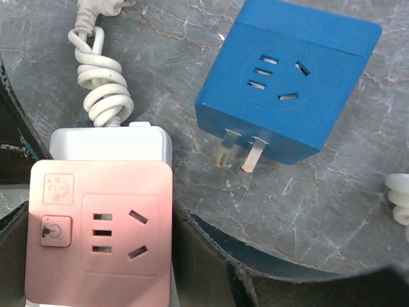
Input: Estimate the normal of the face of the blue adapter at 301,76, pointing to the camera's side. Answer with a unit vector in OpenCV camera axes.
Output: (0.00, -0.14, -0.99)
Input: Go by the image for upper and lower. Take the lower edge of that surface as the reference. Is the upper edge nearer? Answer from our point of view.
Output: No.
